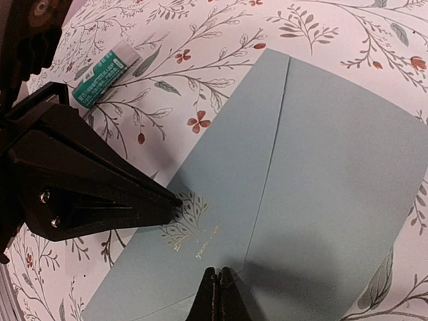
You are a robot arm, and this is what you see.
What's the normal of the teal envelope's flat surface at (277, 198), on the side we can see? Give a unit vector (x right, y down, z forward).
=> (-0.37, -0.32, -0.87)
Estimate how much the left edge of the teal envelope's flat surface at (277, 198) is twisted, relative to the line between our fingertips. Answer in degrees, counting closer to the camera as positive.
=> -20
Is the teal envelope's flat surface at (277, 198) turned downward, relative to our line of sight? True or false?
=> False
